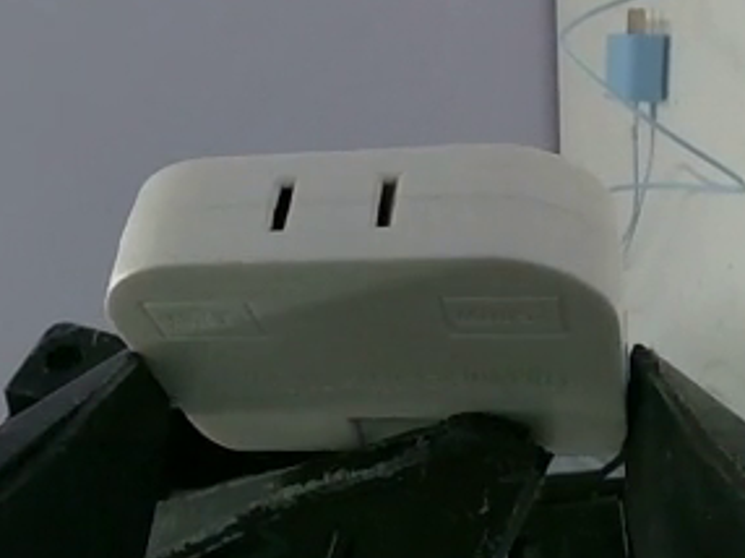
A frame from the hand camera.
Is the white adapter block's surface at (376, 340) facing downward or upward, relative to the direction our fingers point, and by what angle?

Down by 1 deg

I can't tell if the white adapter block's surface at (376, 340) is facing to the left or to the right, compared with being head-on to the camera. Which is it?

Left

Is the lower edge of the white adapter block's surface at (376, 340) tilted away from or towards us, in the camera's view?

Away

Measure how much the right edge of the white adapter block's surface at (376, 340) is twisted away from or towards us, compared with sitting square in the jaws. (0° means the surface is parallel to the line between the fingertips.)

Towards by 4 deg

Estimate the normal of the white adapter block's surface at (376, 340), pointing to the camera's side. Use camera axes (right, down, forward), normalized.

x=-0.12, y=0.80, z=-0.59

